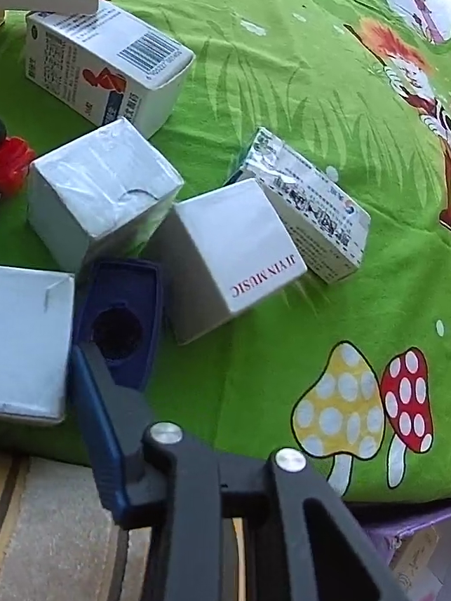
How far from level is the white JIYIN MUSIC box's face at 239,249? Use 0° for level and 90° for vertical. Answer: 0 degrees
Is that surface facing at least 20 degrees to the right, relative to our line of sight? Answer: yes
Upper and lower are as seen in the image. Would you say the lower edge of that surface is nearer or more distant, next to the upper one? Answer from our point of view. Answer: nearer
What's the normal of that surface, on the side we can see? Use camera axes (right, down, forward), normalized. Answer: x=0.47, y=-0.30, z=-0.83
